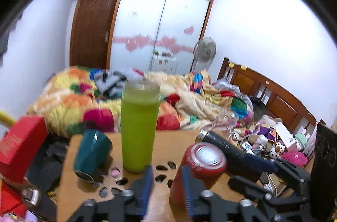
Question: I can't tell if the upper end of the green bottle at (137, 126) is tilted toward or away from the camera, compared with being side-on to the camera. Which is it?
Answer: Toward

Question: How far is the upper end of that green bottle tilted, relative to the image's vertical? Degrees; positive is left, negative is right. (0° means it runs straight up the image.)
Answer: -3

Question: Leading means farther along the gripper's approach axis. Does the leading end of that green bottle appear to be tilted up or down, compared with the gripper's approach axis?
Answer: Down

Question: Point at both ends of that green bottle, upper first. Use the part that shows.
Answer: (142, 80) and (136, 173)

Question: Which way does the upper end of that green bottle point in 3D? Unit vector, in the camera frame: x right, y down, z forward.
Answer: x=0.18, y=-0.89, z=-0.42

